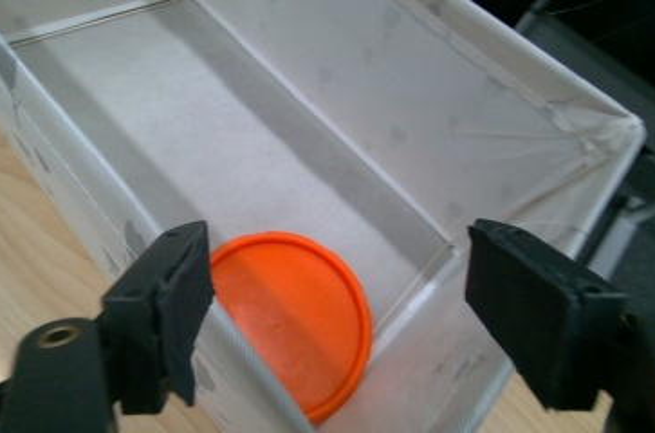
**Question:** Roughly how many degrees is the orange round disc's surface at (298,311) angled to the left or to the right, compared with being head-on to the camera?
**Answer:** Right by 11°

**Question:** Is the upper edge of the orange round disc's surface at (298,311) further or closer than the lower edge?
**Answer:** Further

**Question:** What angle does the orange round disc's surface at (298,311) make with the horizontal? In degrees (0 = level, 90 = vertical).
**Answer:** 2°

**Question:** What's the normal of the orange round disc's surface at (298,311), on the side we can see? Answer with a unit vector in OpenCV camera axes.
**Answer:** x=0.26, y=-0.46, z=-0.85

